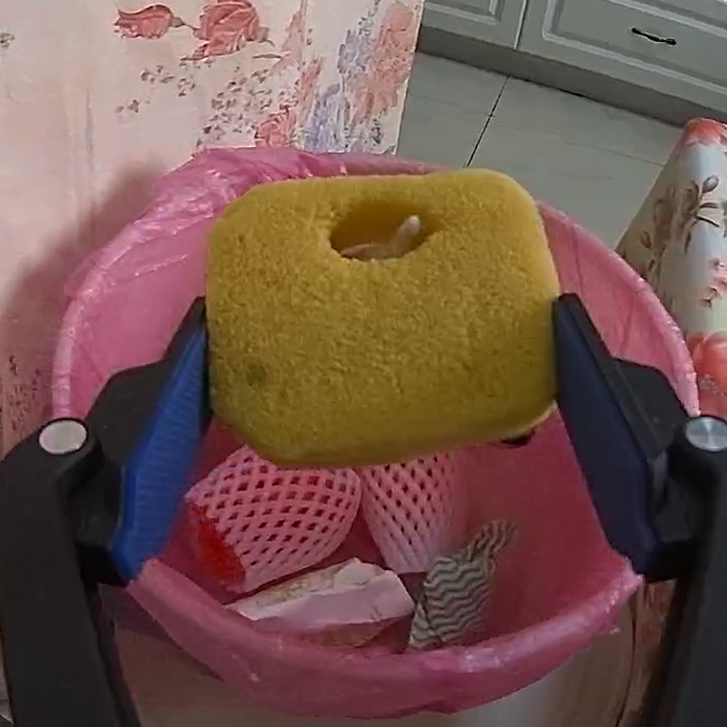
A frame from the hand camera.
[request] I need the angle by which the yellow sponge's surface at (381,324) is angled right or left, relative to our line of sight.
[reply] Right by 2°.
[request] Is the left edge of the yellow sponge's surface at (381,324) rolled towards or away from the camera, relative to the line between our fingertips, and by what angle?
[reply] Towards by 1°.
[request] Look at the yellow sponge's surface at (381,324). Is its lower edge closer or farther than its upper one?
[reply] Closer.
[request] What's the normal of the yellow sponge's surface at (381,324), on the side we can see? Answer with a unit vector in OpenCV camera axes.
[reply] [0.01, -0.25, -0.97]
